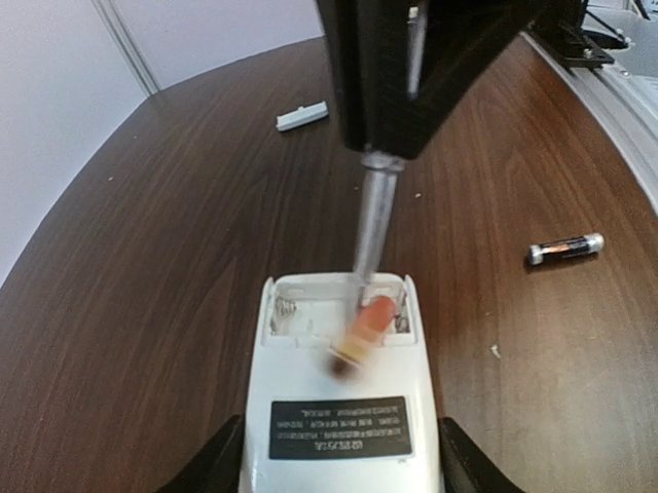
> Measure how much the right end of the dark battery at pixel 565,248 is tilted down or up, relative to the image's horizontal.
10 deg up
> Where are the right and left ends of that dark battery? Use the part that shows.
604,242 and 527,255
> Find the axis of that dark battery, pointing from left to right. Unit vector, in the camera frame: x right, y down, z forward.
x=0.96, y=-0.15, z=-0.22
